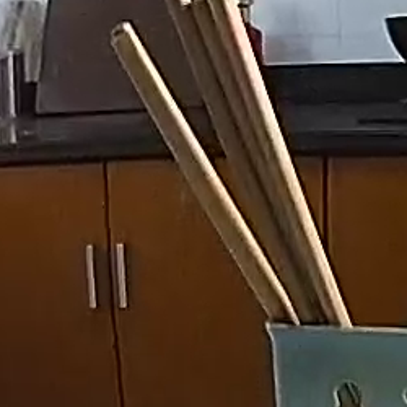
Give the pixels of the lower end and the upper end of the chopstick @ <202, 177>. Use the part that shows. <290, 327> and <119, 25>
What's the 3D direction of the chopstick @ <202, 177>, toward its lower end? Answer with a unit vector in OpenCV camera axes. x=0.50, y=0.83, z=0.24
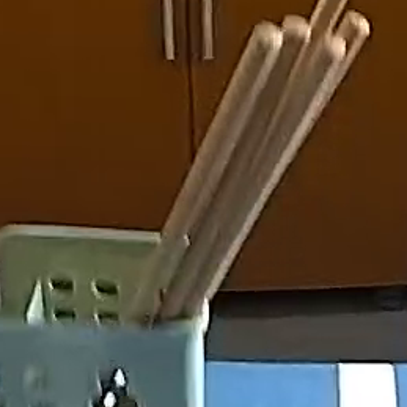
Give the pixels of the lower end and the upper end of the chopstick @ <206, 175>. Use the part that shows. <134, 325> and <276, 25>
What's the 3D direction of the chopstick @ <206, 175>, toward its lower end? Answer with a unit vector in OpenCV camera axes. x=-0.31, y=0.65, z=0.70
